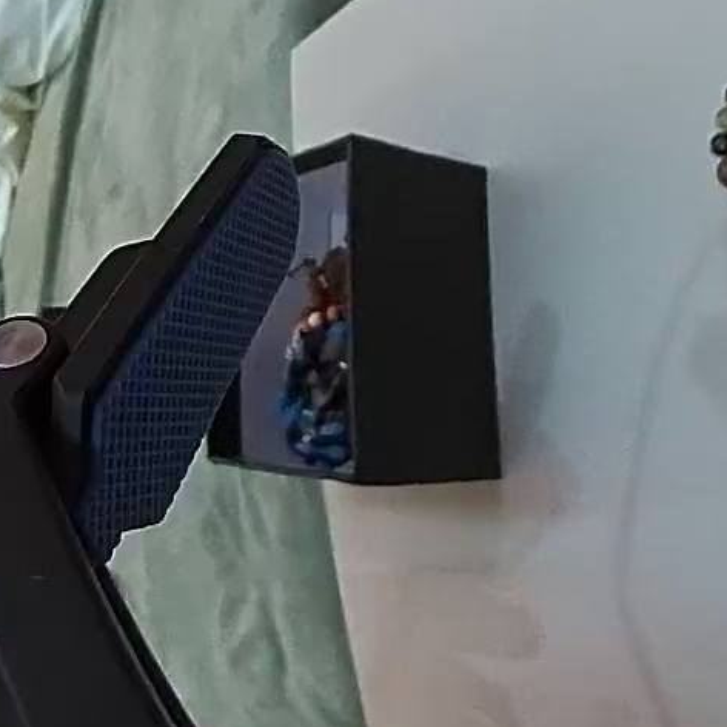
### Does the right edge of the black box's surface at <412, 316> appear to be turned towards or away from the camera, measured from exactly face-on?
away

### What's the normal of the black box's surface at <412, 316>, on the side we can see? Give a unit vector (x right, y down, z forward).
(0.58, -0.06, -0.82)

